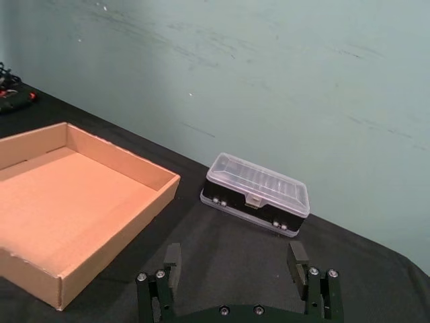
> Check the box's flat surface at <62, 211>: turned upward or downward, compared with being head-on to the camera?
Up
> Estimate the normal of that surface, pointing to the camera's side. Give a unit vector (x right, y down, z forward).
x=0.30, y=-0.85, z=-0.44
